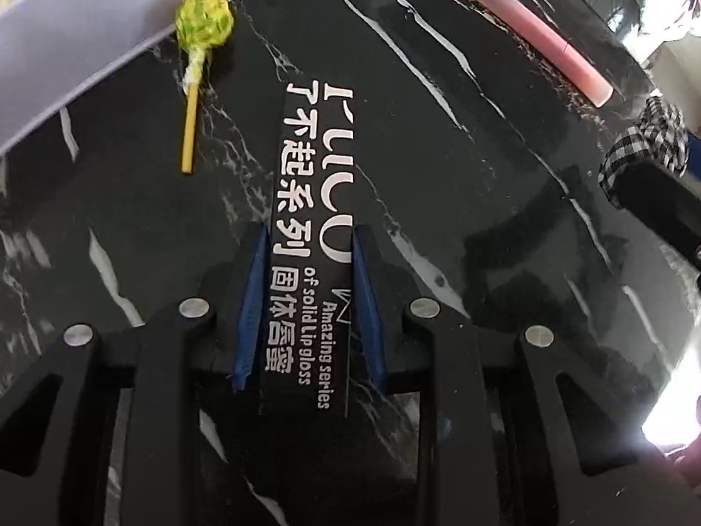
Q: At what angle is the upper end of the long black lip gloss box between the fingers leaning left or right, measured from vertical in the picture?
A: 4 degrees right
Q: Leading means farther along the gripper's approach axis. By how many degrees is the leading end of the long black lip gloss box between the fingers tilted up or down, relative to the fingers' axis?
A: 45 degrees up
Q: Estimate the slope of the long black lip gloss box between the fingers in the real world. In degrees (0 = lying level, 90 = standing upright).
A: 0 degrees
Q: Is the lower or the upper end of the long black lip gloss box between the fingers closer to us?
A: the lower end
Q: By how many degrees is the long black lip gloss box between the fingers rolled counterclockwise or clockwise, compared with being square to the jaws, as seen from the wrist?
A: 6 degrees clockwise
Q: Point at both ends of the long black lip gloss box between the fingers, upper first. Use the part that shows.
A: <322, 75> and <298, 415>
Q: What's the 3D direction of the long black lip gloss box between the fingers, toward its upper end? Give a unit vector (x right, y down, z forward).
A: (0.03, -0.98, 0.18)
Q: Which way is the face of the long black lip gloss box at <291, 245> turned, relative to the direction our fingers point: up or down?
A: up
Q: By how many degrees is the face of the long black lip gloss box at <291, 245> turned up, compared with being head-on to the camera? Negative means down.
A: 12
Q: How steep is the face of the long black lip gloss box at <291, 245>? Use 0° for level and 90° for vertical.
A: 1 degree
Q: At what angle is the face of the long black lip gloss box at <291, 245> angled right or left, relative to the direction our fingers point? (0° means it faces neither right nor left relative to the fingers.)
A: 7 degrees right
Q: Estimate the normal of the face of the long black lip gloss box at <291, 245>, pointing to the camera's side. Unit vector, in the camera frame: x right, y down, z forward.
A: (0.21, -0.17, -0.96)
